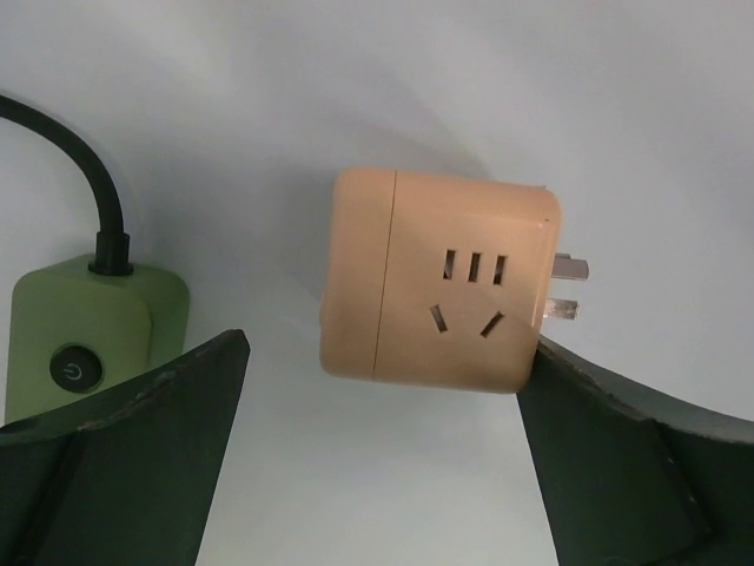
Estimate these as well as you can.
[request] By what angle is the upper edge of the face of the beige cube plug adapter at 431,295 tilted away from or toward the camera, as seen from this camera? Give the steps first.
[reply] Normal (right, down, forward): (-0.03, 0.18, -0.98)
Result: Toward by 12 degrees
